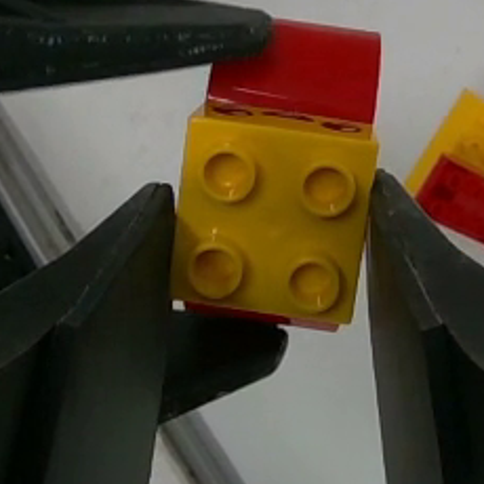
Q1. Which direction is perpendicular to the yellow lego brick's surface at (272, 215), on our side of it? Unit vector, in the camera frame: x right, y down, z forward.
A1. [-0.07, 0.27, -0.96]

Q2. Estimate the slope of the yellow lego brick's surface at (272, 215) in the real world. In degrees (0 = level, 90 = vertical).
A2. 38 degrees

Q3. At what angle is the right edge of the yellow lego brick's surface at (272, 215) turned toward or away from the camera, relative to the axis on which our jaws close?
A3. 0 degrees

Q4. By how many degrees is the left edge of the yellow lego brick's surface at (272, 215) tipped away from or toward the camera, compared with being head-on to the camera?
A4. away from the camera by 2 degrees

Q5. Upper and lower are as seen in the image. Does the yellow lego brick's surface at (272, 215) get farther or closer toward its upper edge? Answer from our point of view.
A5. closer

